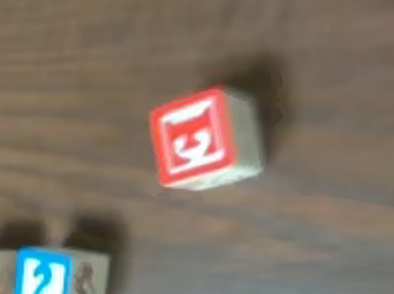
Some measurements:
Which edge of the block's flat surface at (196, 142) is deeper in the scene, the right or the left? left
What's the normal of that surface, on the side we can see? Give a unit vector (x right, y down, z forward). [-0.43, -0.10, -0.90]
